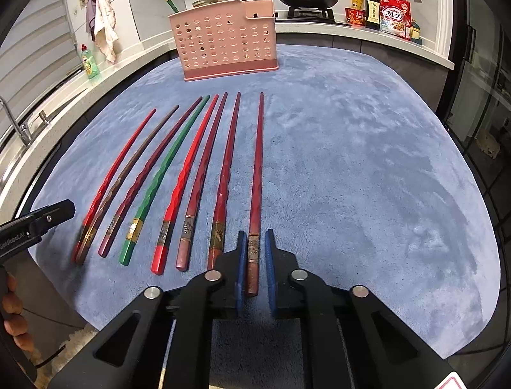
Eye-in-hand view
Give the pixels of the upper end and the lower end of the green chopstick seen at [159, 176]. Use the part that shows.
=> [209, 95] and [122, 264]
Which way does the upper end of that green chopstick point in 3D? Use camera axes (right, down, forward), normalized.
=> (0.13, -0.81, 0.57)
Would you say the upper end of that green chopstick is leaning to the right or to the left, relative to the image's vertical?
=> to the right
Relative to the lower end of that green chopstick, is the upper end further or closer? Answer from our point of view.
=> further
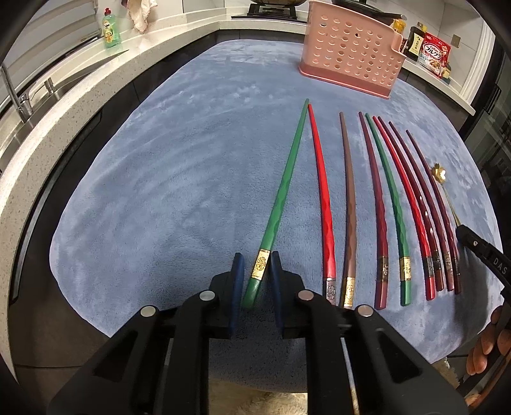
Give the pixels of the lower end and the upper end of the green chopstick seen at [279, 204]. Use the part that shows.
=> [246, 308] and [307, 98]
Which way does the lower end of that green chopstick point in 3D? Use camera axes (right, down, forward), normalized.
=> (-0.30, 0.83, -0.47)
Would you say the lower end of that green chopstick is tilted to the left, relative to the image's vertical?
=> yes
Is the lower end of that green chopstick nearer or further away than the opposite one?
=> nearer
